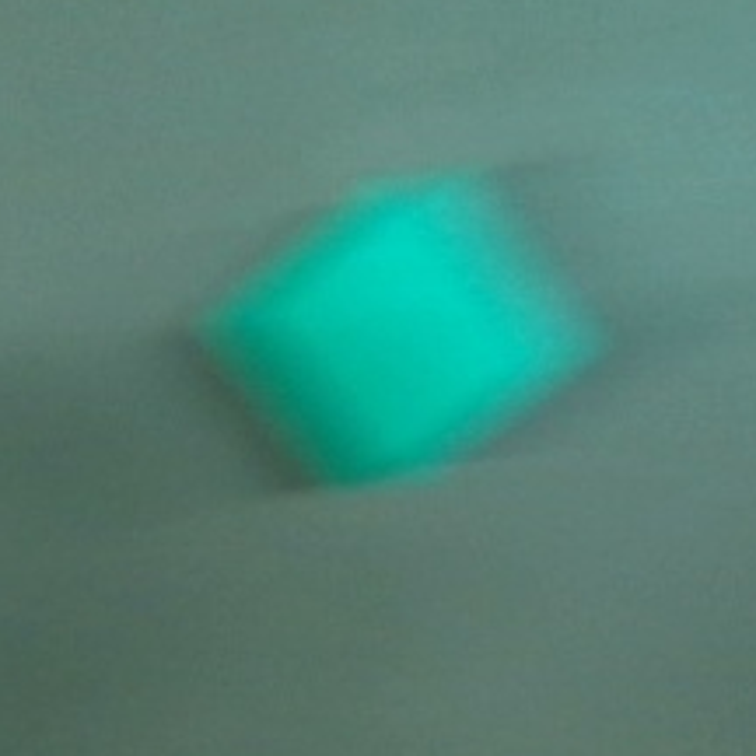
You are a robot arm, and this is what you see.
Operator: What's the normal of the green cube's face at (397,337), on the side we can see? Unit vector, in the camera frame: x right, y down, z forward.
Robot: x=0.03, y=0.06, z=-1.00
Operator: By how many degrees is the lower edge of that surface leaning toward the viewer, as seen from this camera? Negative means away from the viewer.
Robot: -2
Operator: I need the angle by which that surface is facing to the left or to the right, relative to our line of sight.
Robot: 3° right
